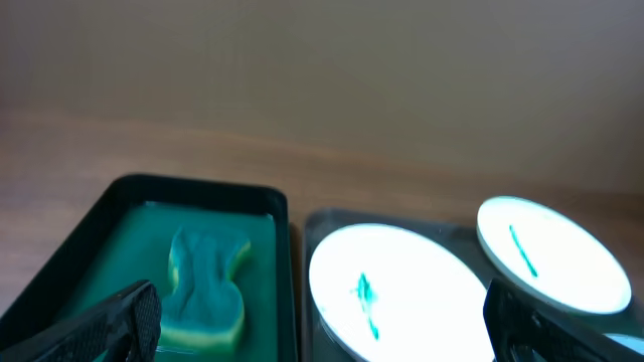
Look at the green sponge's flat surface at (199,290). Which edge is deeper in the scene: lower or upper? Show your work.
Normal (right, down, forward): (0.16, -0.83, -0.53)
Result: upper
